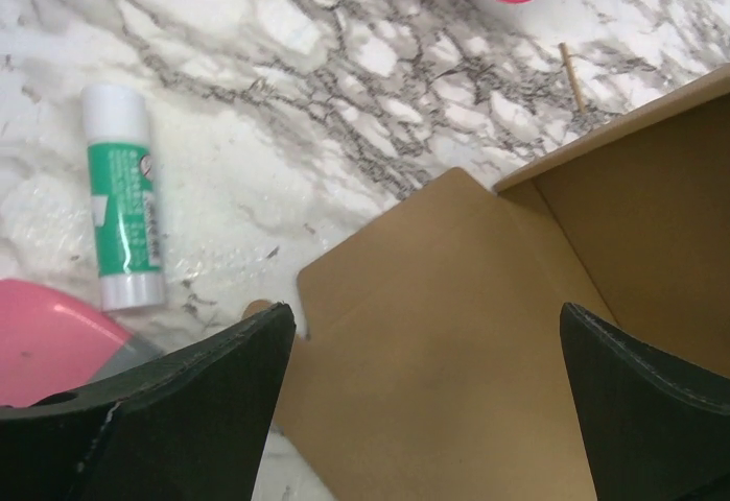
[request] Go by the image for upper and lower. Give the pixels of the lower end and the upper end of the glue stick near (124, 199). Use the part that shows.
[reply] (131, 308) and (116, 84)
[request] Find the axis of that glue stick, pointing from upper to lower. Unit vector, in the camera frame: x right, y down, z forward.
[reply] (0.11, 0.99, -0.11)
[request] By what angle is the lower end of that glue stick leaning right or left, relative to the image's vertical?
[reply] Right by 4°
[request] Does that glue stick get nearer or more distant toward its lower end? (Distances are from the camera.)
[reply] Nearer
